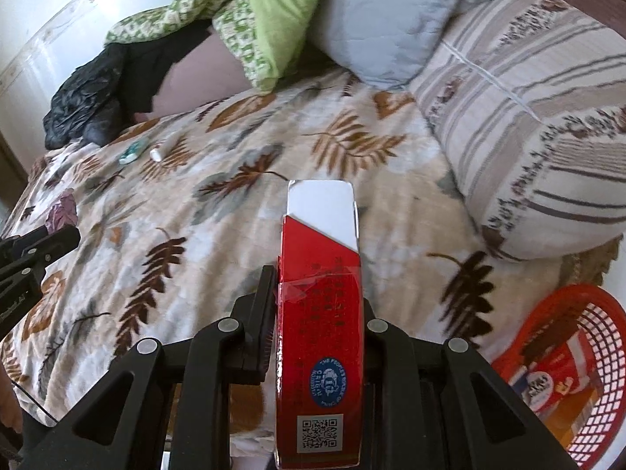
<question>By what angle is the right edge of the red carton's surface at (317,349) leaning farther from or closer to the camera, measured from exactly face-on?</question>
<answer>2° farther</answer>
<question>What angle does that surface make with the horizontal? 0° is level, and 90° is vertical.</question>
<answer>23°</answer>
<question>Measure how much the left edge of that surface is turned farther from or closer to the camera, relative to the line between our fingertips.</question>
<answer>2° farther</answer>
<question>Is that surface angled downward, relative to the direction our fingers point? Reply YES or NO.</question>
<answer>NO</answer>
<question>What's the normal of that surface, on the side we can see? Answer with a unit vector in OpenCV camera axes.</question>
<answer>x=0.01, y=-0.29, z=-0.96</answer>
